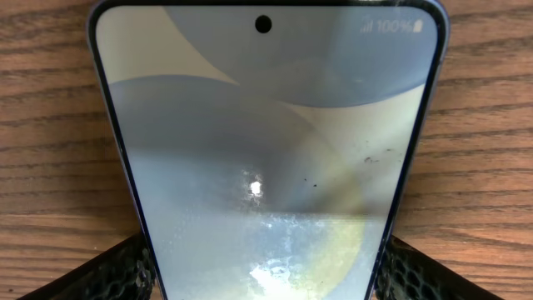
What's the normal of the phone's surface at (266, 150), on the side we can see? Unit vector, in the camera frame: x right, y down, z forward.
(-0.03, 0.46, -0.89)
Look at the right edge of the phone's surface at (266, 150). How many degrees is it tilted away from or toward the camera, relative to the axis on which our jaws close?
Toward the camera by 1°
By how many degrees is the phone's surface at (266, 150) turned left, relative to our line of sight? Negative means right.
2
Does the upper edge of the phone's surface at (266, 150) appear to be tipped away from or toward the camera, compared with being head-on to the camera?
Toward the camera
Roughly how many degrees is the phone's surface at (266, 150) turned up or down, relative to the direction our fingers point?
Down by 1°
